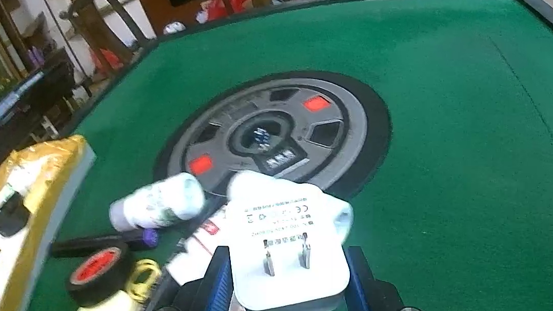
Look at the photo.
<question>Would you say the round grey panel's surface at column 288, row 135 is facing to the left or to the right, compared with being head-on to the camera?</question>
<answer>Left</answer>
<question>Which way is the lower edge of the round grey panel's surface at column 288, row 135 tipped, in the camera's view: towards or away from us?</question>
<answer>Towards</answer>
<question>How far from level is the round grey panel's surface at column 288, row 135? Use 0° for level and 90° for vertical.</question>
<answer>0°</answer>
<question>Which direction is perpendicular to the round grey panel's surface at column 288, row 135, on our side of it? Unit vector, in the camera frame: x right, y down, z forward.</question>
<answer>[-0.28, -0.72, -0.64]</answer>
